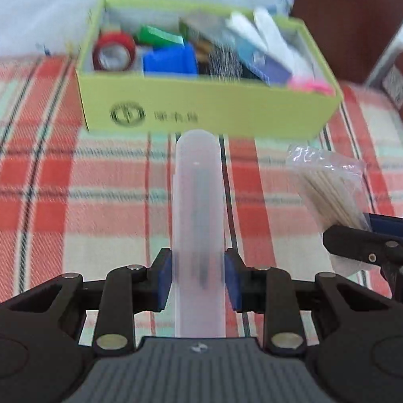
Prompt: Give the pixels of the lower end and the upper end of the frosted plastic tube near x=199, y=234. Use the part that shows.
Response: x=199, y=337 and x=199, y=129

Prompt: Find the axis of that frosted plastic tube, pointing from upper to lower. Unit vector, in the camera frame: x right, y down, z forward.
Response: x=0.01, y=0.95, z=-0.31

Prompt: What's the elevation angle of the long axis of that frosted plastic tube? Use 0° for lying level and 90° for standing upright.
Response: 6°.

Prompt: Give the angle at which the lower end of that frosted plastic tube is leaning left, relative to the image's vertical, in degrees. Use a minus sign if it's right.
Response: 0

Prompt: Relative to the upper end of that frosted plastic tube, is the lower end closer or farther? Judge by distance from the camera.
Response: Closer.

